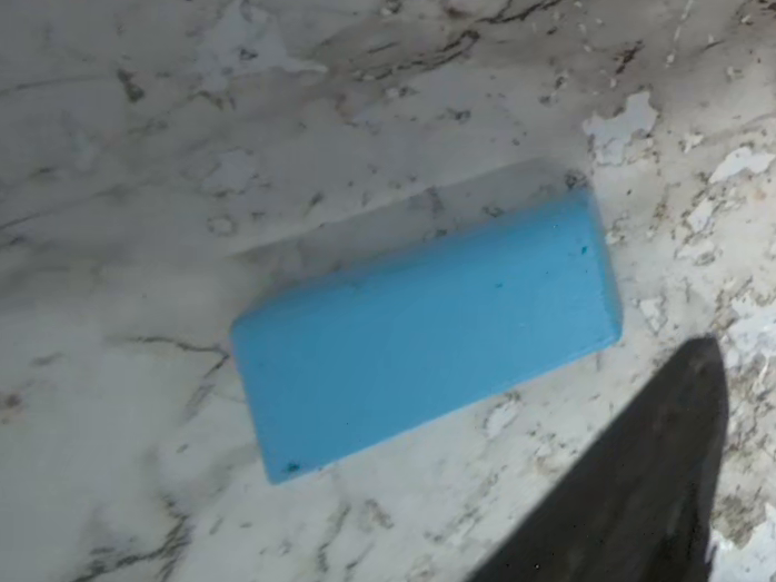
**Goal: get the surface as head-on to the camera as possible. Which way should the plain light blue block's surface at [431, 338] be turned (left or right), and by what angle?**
Turn it right by 11°.

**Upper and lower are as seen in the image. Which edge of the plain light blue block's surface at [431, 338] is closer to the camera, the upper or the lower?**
Upper.

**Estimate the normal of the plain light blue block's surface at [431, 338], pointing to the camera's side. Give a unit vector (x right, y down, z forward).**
x=-0.23, y=0.28, z=-0.93

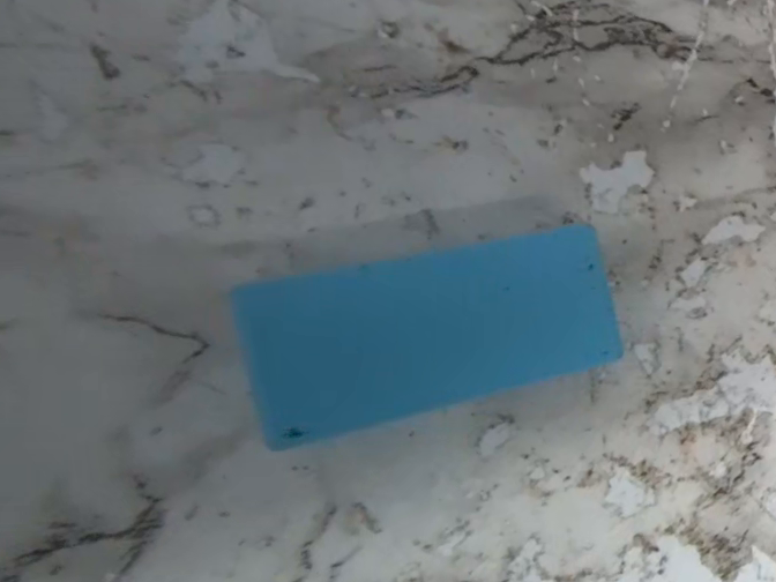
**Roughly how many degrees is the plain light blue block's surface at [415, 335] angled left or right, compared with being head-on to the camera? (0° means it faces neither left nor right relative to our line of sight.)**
Left by 4°.

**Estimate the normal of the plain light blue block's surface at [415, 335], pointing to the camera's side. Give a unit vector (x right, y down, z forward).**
x=-0.09, y=-0.03, z=-1.00

